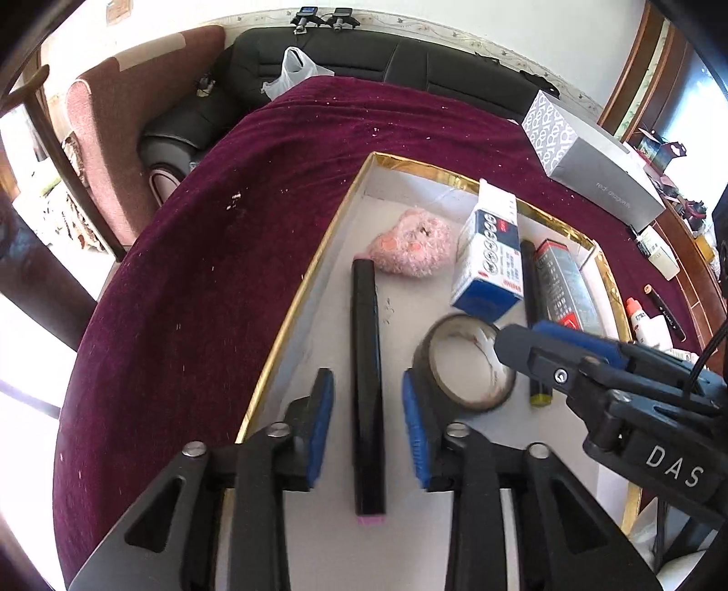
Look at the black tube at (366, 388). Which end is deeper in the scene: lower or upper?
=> Upper.
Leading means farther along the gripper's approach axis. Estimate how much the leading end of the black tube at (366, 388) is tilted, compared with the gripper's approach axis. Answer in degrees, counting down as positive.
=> -45
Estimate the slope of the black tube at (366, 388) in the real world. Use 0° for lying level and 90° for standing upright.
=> 1 degree.
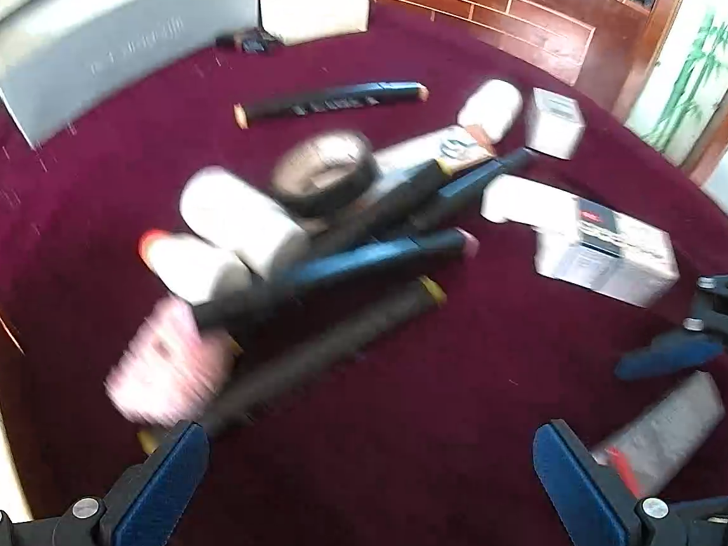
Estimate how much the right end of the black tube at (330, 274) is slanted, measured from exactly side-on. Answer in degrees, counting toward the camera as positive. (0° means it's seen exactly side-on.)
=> -18
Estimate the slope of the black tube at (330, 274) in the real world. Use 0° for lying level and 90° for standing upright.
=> 5 degrees.
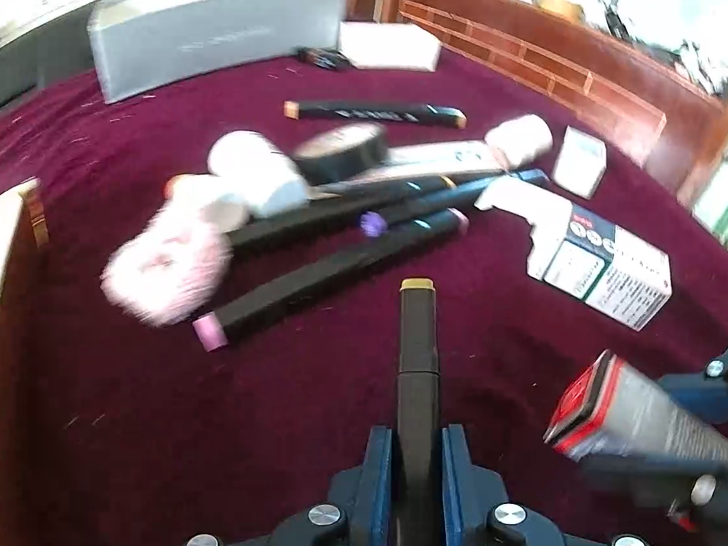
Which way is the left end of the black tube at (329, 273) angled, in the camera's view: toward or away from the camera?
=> Toward.
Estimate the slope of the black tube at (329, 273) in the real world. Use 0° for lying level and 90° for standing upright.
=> 0 degrees.
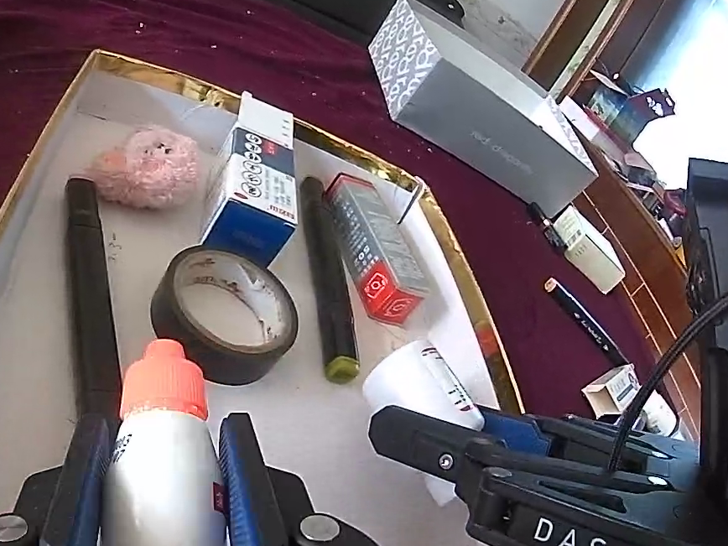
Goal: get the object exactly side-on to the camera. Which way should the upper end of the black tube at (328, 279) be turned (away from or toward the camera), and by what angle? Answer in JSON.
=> {"turn": "toward", "degrees": 46}
